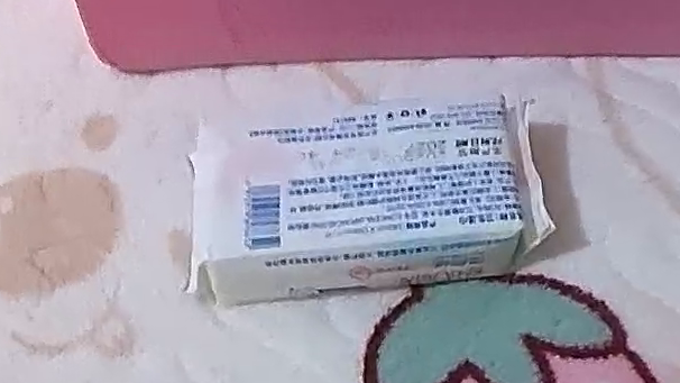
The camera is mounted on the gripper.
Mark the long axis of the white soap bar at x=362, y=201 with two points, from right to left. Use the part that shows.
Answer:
x=548, y=187 and x=179, y=216
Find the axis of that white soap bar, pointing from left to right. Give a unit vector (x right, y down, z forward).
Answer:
(0.99, -0.07, -0.07)
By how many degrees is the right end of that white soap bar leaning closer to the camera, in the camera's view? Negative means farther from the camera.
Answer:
3
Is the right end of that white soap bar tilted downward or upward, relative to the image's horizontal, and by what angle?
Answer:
upward by 5 degrees
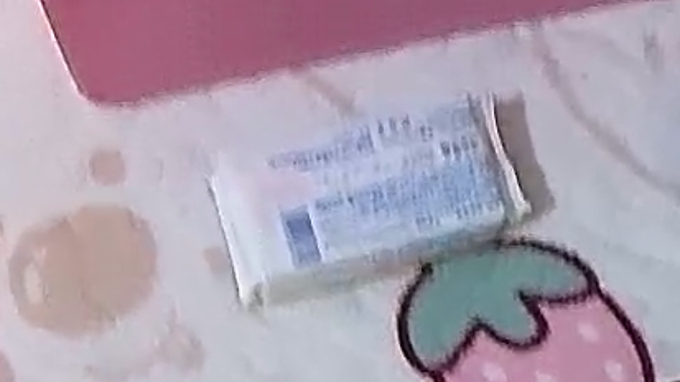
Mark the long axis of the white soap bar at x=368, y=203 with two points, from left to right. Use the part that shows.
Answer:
x=223, y=246 and x=514, y=160
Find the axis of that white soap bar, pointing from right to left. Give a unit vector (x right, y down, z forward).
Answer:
(-0.96, 0.28, -0.04)
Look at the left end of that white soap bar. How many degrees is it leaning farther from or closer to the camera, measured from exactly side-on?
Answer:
closer to the camera by 4 degrees
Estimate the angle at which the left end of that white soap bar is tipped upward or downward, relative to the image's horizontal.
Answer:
downward by 16 degrees
